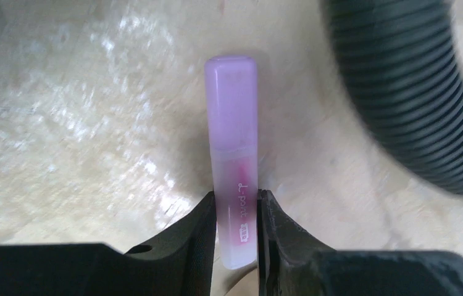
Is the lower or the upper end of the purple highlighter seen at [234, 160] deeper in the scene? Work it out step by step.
Ends: upper [231, 55]; lower [236, 268]
Axis, lower to upper (right, down, forward): x=-0.02, y=-0.93, z=-0.36
Result: lower
